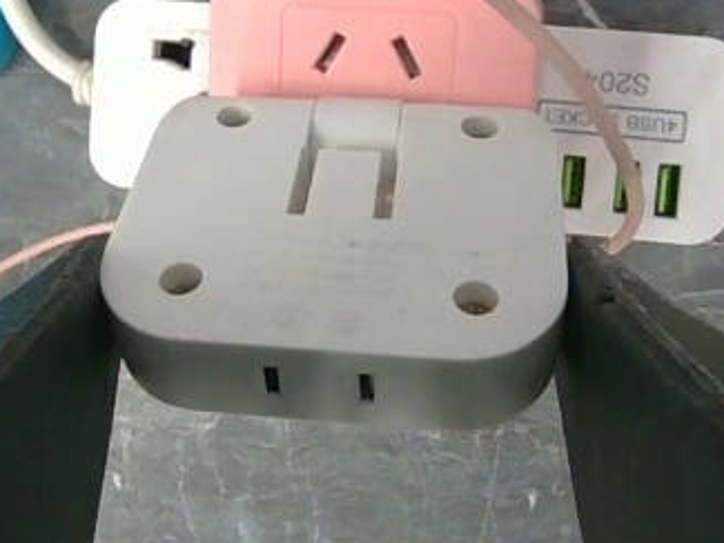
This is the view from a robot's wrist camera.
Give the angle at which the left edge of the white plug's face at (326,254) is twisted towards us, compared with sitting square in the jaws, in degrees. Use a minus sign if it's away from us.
-2
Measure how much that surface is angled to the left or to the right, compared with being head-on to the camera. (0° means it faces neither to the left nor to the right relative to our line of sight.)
left by 4 degrees
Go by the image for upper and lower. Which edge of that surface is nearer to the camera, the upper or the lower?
lower
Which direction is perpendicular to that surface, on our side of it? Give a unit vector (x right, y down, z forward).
x=-0.03, y=-0.66, z=-0.75
